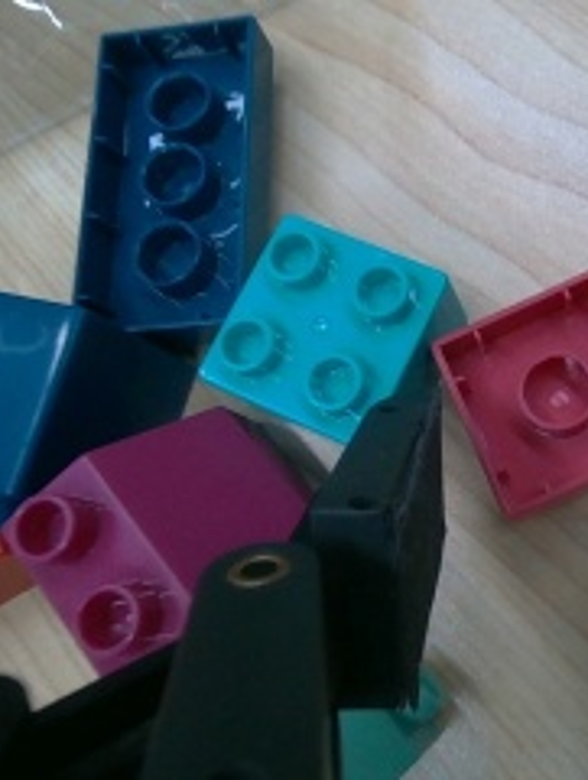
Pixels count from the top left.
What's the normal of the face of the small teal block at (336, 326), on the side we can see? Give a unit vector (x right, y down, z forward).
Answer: x=-0.36, y=-0.21, z=-0.91
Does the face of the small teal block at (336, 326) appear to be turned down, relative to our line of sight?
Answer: no
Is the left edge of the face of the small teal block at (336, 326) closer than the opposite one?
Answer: no
